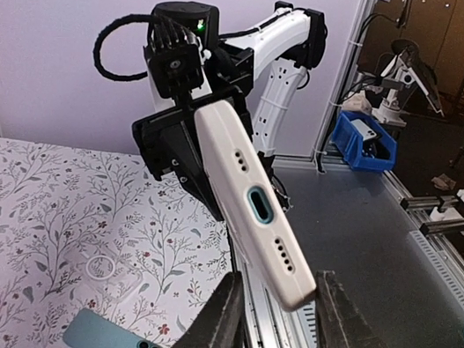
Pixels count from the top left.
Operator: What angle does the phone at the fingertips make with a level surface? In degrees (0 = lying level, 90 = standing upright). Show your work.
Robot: Ends: upper column 208, row 104; lower column 305, row 304
Axis, lower to upper (right, down, forward): x=-0.42, y=-0.90, z=0.13
Up: x=0.15, y=-0.80, z=-0.57
Result: 36 degrees
